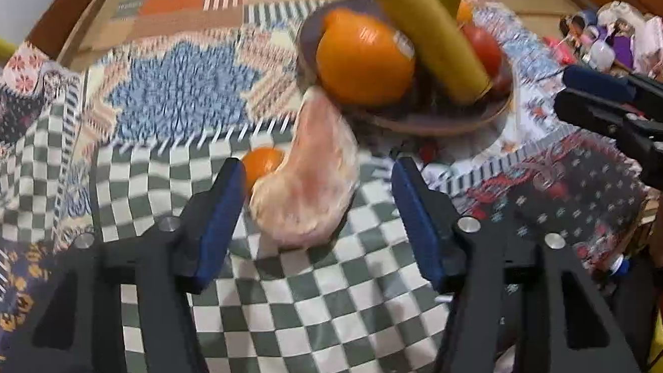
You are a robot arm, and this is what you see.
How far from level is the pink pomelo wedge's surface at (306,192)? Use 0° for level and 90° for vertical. 27°
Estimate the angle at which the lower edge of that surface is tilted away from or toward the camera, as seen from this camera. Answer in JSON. {"direction": "toward", "degrees": 25}
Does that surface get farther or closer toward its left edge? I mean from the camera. closer
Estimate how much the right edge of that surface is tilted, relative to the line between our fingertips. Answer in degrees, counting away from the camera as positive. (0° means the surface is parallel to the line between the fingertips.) 29
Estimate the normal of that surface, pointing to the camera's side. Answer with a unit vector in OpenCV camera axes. (0.52, -0.40, -0.75)
